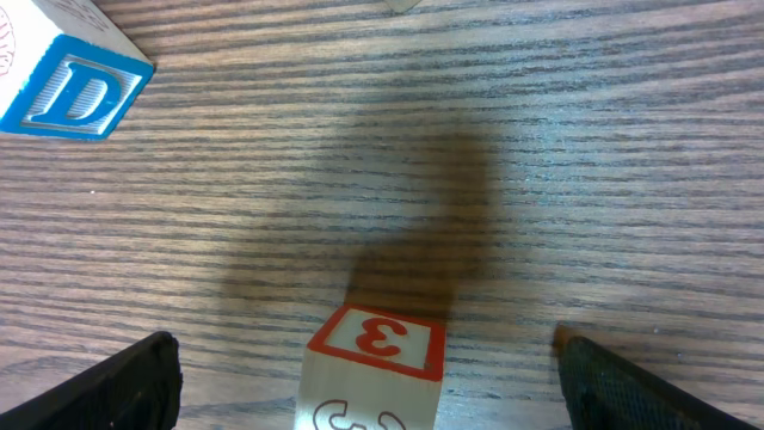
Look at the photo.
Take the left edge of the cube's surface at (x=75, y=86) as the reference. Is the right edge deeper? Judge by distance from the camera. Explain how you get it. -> Normal (right, down, forward): (0.71, 0.70, -0.03)
Result: Yes
